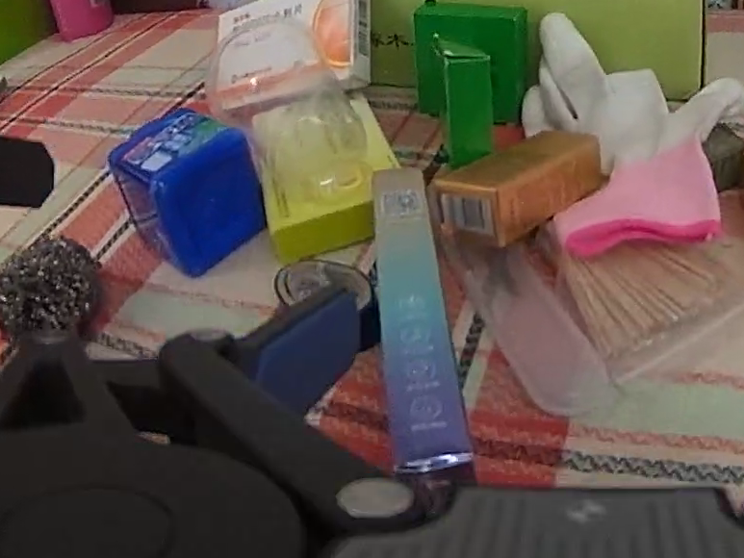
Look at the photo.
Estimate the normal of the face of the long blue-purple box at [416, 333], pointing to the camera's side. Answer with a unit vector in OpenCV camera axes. [-0.18, -0.74, -0.65]
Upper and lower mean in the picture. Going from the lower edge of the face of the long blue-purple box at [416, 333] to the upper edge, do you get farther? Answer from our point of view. Yes
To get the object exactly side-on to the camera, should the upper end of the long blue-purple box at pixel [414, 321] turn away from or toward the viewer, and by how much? Turn it 48 degrees toward the viewer
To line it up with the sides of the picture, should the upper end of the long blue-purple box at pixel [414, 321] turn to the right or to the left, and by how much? Turn it 8 degrees right
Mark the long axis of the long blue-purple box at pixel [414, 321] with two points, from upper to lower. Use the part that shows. [395, 169] and [439, 471]
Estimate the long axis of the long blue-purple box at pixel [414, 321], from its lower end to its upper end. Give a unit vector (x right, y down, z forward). [-0.04, -0.65, 0.76]
